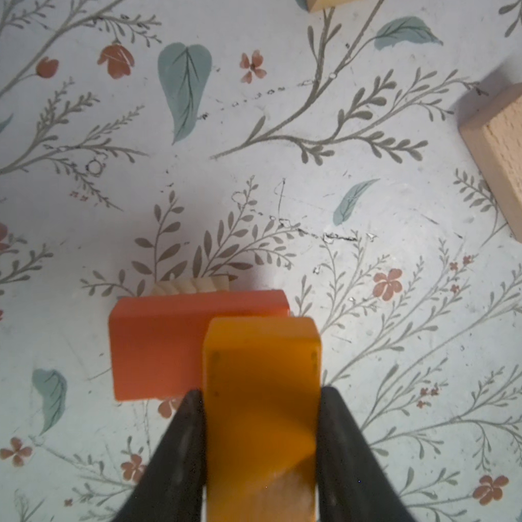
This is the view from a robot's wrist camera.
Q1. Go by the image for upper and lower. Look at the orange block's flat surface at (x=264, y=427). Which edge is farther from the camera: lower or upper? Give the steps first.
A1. Normal (right, down, forward): (0.01, 0.22, -0.98)
Result: The lower edge

